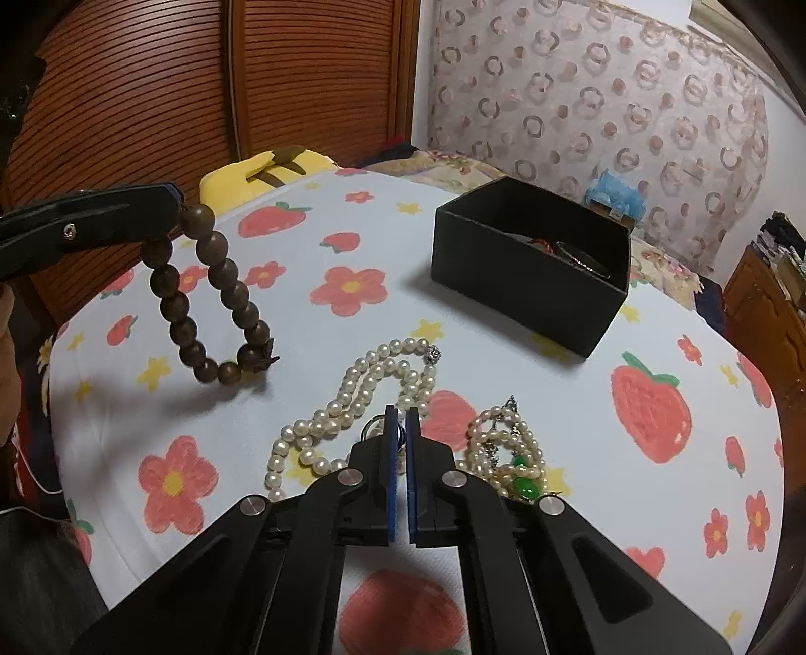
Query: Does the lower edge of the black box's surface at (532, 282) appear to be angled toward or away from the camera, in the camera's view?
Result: Away from the camera
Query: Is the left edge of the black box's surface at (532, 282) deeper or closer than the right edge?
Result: Deeper
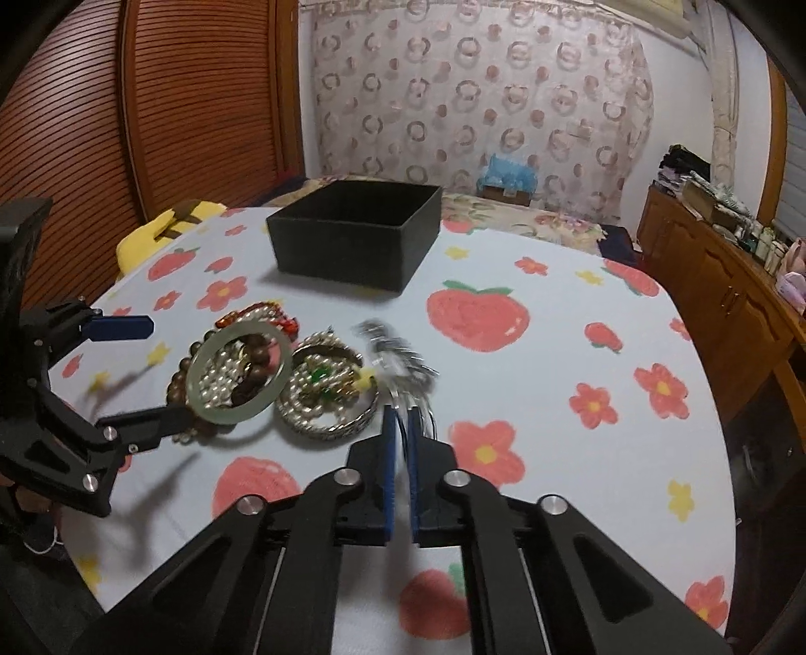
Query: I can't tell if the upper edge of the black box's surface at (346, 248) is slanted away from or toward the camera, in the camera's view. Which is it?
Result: Toward the camera
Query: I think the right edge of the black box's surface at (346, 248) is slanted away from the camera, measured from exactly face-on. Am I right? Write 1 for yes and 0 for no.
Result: 0
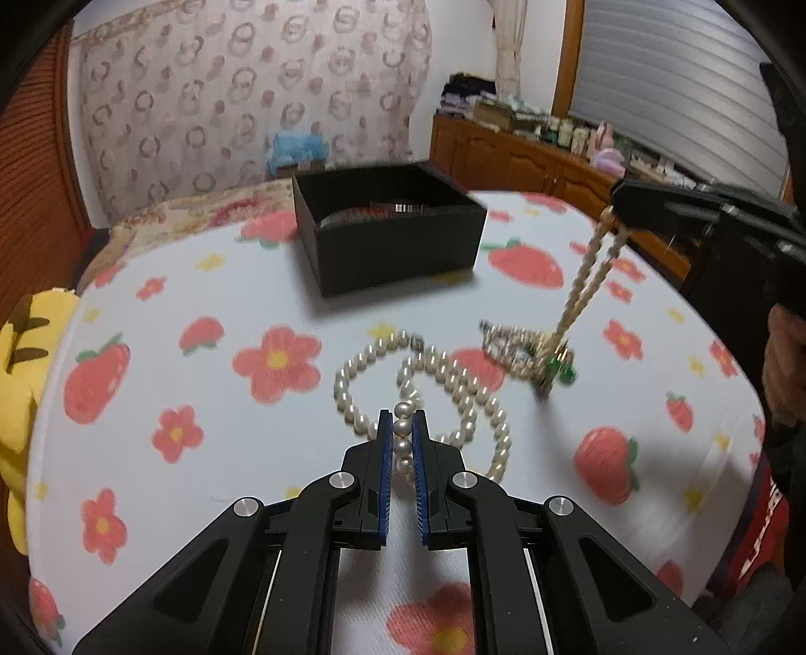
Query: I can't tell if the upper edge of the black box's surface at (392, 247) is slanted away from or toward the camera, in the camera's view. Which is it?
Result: Toward the camera
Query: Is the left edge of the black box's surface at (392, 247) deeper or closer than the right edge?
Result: Closer
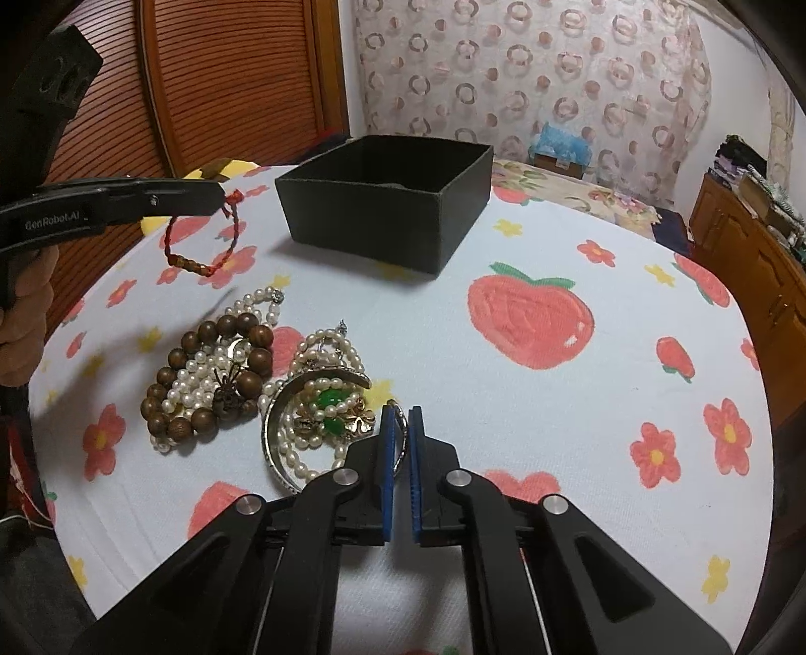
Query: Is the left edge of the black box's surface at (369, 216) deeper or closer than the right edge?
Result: Deeper
